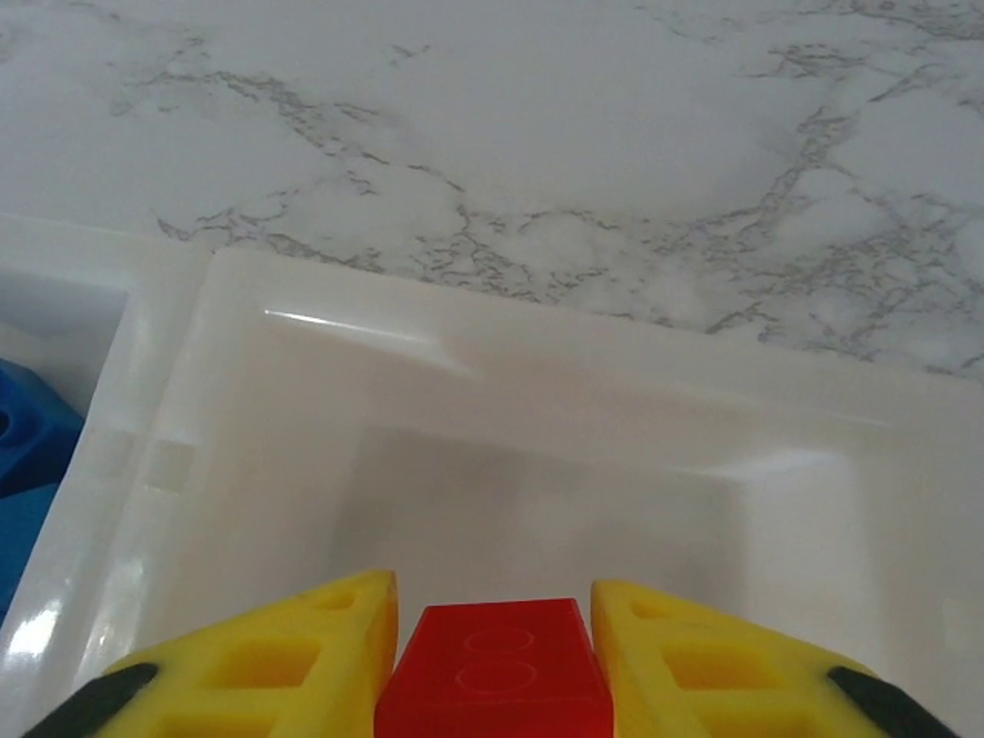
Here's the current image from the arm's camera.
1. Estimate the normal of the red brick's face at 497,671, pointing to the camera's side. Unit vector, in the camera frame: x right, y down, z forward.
(-0.05, -1.00, -0.01)
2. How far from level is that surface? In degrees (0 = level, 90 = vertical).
72 degrees
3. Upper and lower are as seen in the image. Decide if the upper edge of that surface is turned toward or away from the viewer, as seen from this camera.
Away from the viewer
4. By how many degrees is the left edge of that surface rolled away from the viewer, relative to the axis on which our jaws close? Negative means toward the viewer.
3
